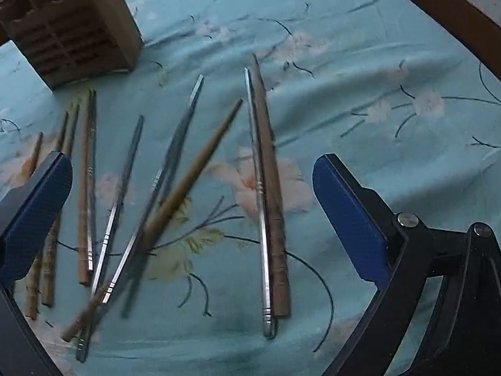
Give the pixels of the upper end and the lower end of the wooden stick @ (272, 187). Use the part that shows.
(252, 54) and (282, 317)
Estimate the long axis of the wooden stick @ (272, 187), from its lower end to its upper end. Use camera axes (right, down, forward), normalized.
[-0.07, -0.86, 0.50]
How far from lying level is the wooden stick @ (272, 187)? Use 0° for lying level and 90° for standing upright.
1°.
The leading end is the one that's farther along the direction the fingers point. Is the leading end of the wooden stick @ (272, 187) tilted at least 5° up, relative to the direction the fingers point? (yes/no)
Yes.
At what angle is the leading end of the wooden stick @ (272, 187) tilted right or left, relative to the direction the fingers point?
Right by 4°.
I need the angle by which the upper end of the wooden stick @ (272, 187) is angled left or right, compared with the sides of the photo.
Left by 6°.
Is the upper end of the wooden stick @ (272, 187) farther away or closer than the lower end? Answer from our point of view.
Farther away.
